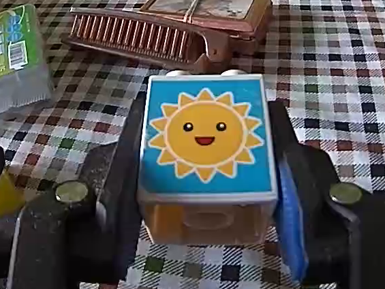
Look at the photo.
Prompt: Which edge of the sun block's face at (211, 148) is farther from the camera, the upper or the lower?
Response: the upper edge

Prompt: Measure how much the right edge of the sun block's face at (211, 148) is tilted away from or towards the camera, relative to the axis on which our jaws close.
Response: towards the camera by 1 deg

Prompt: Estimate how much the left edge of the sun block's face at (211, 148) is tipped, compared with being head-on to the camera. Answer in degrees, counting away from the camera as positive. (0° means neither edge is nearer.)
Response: 1

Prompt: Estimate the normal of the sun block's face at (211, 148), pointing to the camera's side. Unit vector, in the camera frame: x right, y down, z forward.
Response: x=-0.04, y=-0.53, z=-0.85

